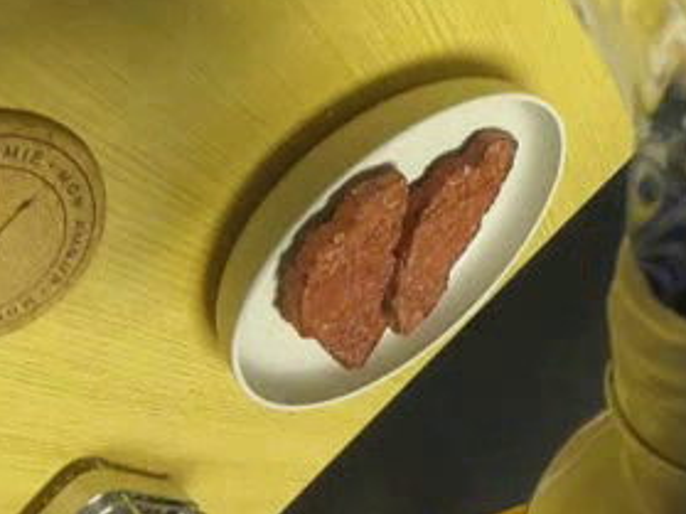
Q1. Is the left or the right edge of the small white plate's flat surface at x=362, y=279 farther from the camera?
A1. The right edge.

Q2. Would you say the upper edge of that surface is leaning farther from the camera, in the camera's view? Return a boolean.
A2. False

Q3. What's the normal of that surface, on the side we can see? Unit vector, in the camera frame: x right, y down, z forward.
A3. (0.62, 0.58, -0.52)

